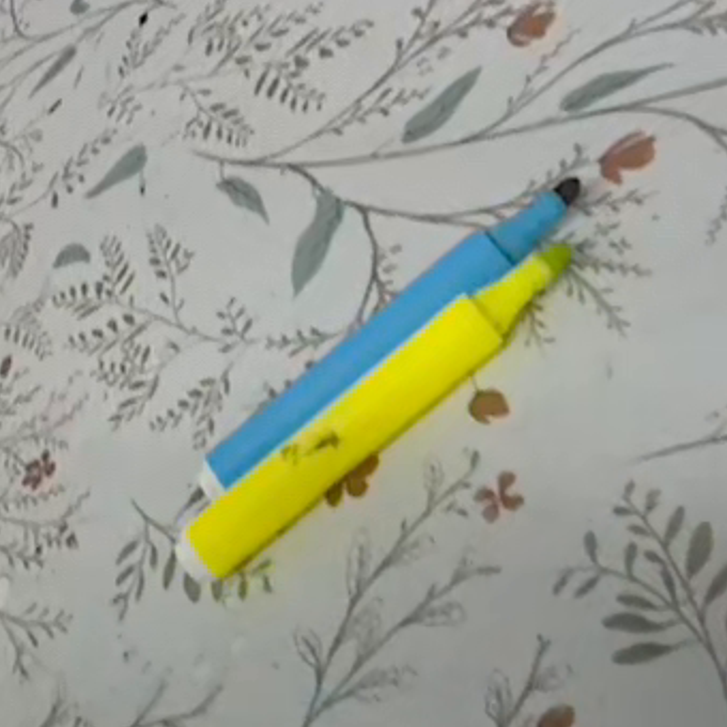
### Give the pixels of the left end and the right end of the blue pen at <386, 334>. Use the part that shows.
<203, 478> and <579, 182>

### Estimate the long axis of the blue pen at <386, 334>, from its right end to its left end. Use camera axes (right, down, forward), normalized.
(-0.79, 0.61, 0.03)

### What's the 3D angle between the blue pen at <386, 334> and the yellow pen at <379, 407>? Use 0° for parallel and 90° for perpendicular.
2°

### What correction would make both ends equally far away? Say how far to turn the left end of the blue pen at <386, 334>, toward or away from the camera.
0°

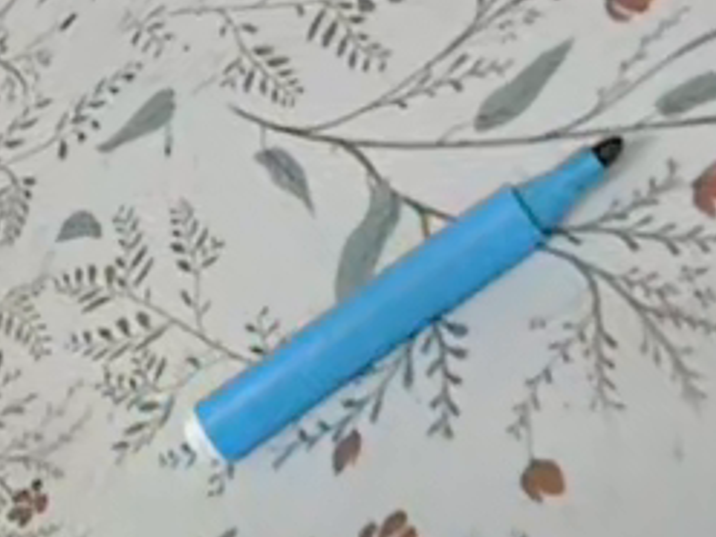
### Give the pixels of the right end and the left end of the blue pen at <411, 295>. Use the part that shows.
<624, 143> and <204, 442>

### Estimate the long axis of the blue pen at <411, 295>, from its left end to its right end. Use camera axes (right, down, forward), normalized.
(0.81, -0.56, -0.20)

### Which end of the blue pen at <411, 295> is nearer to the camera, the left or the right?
The right end

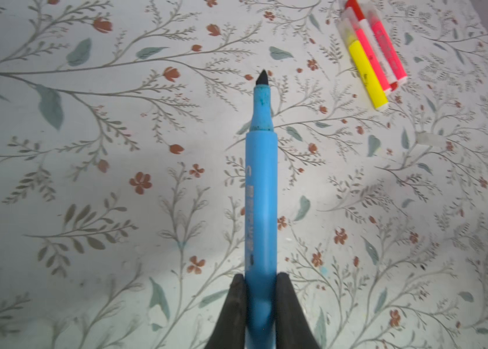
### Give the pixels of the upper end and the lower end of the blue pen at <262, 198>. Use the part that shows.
<262, 70> and <261, 348>

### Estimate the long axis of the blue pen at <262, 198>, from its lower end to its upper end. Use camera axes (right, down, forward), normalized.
(0.01, -1.00, 0.05)

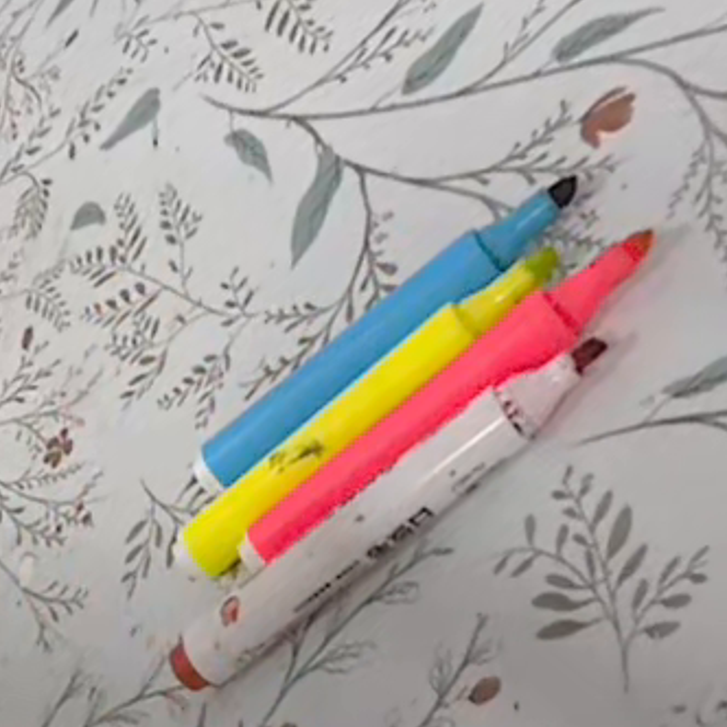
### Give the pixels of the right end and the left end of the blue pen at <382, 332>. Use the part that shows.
<579, 179> and <197, 475>

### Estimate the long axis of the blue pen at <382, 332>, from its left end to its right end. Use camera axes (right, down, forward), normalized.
(0.79, -0.57, -0.22)

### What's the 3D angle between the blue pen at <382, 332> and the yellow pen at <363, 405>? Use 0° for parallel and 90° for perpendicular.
2°

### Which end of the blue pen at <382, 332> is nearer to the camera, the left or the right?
The right end

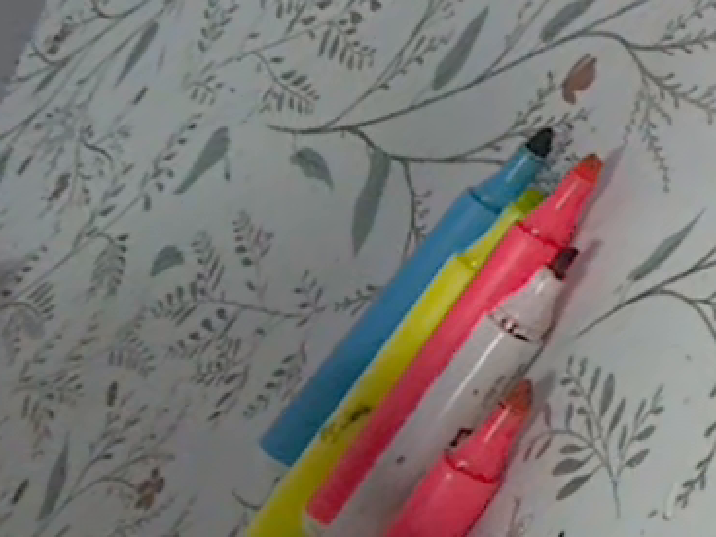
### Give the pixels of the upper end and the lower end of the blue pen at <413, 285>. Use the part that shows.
<549, 129> and <262, 457>

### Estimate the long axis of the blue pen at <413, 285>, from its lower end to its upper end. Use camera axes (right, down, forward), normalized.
(0.55, -0.75, -0.38)

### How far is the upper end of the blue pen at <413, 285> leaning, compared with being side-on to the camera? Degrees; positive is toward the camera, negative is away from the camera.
22

